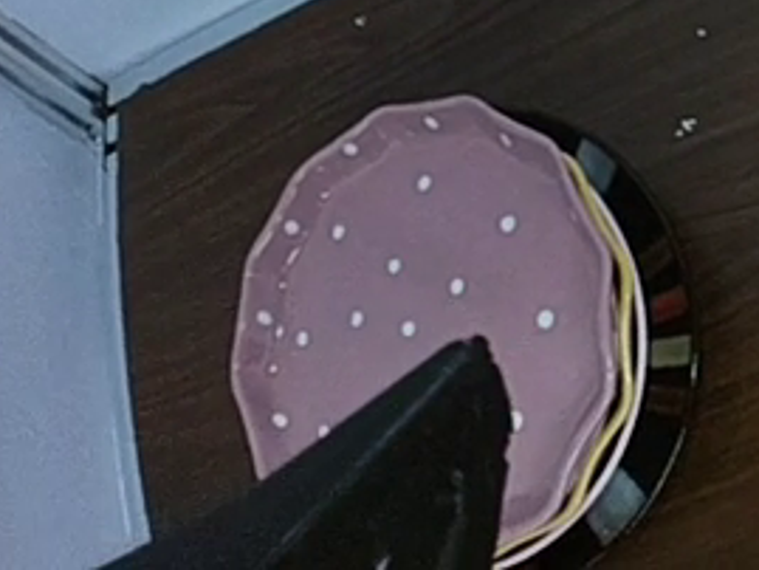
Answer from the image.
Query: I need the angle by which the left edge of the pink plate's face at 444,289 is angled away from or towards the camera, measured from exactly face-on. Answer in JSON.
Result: {"direction": "away", "degrees": 37}
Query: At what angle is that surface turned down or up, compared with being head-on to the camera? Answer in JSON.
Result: {"direction": "up", "degrees": 16}
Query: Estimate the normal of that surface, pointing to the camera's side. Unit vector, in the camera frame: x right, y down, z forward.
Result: [-0.64, -0.23, -0.74]
